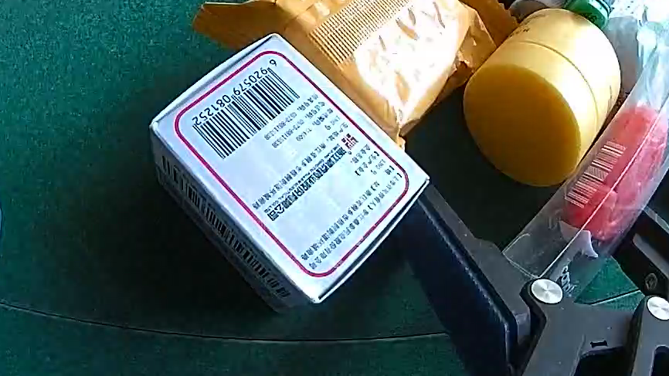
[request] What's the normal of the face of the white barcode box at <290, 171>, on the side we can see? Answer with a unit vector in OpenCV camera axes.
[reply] [0.29, -0.26, -0.92]
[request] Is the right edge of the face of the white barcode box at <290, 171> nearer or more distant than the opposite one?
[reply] more distant
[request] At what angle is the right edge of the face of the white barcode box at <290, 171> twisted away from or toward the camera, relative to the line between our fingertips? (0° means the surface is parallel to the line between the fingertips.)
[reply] away from the camera by 1°
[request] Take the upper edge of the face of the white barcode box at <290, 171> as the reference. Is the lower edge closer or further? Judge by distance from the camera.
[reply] closer
